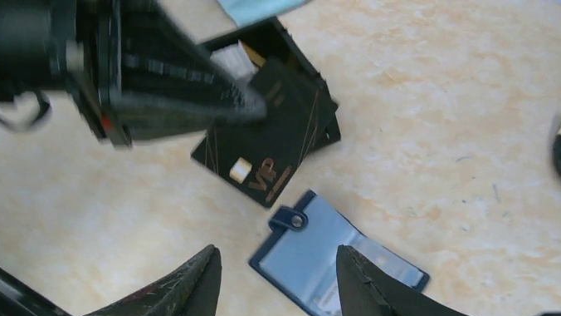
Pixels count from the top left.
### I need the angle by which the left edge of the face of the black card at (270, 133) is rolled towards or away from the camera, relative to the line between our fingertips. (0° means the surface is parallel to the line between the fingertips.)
Towards by 11 deg

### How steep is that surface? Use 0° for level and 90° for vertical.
21 deg

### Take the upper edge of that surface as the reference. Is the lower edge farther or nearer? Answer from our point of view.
Nearer

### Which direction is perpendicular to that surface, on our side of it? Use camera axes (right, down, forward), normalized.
x=0.17, y=-0.36, z=-0.92

